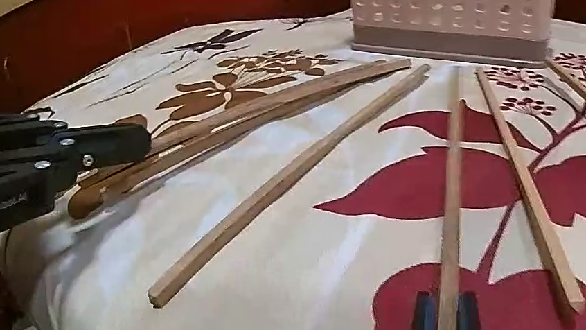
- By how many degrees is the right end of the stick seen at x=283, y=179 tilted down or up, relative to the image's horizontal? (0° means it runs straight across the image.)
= Up by 40 deg.
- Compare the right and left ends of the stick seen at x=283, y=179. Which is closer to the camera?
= The left end.
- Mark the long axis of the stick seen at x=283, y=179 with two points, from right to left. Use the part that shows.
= x=429, y=68 and x=150, y=301
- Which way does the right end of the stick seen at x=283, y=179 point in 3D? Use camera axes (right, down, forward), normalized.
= x=0.62, y=-0.48, z=0.62
